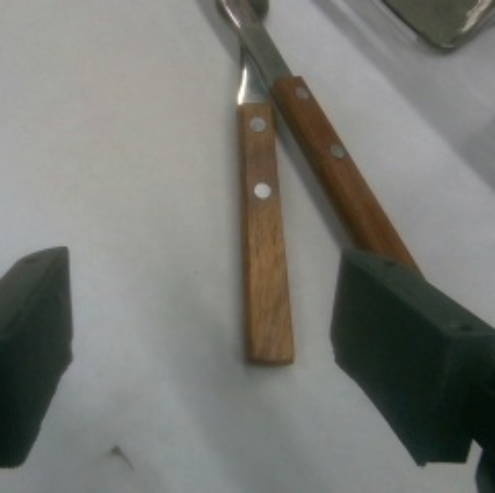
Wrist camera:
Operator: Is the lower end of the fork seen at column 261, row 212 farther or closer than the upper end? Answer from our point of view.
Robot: Closer.
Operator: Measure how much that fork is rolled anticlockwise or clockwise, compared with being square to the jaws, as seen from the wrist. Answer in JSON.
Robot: {"direction": "anticlockwise", "degrees": 1}
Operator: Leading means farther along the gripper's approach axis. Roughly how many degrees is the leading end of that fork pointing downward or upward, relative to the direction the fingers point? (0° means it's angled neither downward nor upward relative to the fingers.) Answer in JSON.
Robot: {"direction": "up", "degrees": 57}
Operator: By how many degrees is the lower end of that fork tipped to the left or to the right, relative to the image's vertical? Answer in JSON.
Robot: {"direction": "right", "degrees": 4}
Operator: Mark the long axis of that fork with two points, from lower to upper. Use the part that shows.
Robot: column 271, row 364 and column 249, row 55
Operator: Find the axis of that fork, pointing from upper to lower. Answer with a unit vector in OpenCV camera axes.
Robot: x=0.06, y=0.96, z=-0.26
